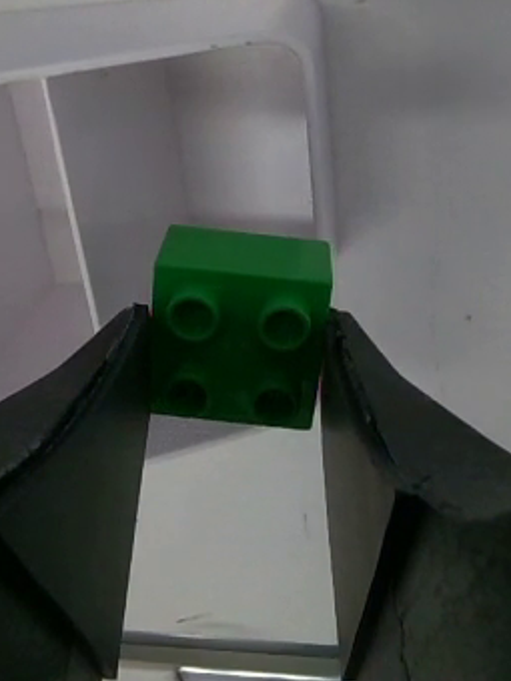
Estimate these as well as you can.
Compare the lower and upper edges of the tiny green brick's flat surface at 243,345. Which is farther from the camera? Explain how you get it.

Normal (right, down, forward): (-0.04, 0.48, -0.88)
Result: The lower edge

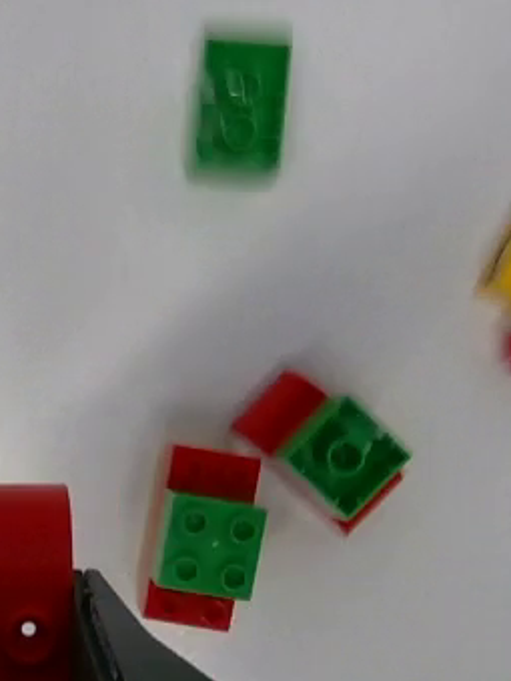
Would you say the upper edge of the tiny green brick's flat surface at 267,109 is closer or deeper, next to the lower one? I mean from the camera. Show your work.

Normal (right, down, forward): (0.21, -0.08, -0.97)
Result: Deeper

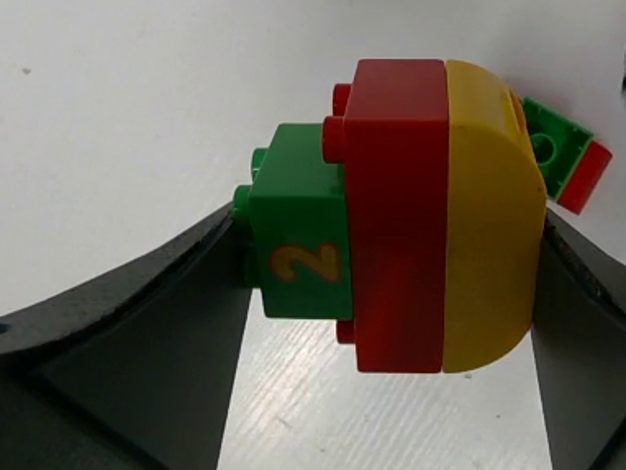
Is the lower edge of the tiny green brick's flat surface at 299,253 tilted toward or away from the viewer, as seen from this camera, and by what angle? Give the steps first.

Normal (right, down, forward): (-0.15, 0.60, -0.79)
Result: 39° away from the viewer

